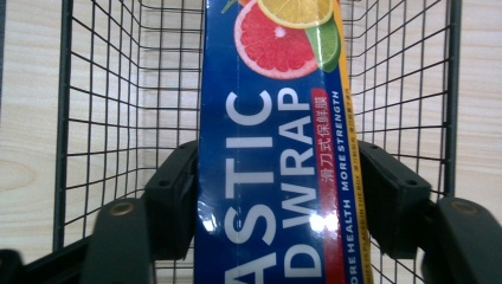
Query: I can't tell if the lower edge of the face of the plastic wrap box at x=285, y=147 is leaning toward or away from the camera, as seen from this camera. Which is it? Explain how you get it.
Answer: Normal (right, down, forward): x=0.03, y=-0.21, z=-0.98
Result: toward
